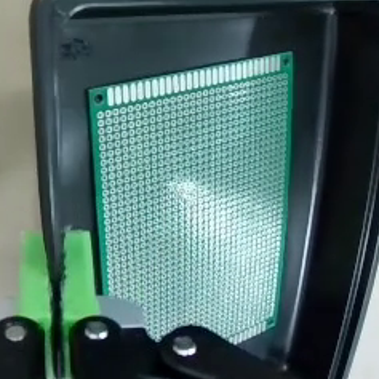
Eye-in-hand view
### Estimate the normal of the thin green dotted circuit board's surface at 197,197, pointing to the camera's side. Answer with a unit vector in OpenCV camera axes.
[0.52, 0.35, -0.78]

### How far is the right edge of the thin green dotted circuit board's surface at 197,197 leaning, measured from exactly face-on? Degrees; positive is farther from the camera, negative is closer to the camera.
35

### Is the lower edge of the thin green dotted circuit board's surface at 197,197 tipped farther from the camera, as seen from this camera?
yep

